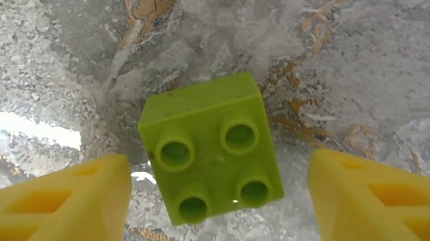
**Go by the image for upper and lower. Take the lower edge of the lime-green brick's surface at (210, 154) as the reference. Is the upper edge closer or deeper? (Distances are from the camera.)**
Closer.

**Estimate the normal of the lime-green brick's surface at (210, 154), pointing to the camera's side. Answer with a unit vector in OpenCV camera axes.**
[0.04, 0.41, -0.91]

